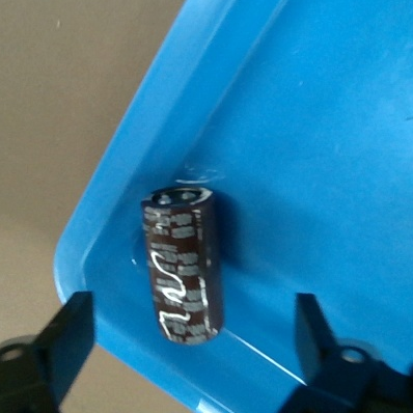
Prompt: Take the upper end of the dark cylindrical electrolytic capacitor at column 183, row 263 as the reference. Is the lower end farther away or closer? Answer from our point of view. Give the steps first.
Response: Ends: lower column 192, row 344; upper column 175, row 187
Axis, upper to lower (right, down, forward): x=0.08, y=0.93, z=0.35
Result: Farther away

